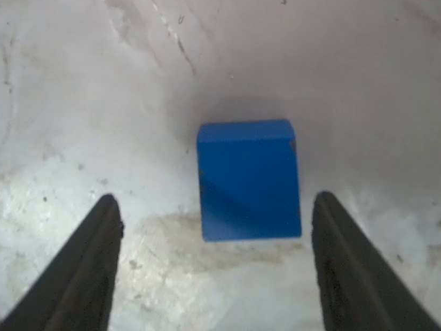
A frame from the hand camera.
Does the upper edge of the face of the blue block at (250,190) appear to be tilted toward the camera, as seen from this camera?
Yes

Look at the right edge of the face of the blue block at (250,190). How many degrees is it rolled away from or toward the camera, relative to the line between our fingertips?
Toward by 5°

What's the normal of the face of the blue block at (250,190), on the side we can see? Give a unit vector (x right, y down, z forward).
(-0.06, 0.38, -0.92)

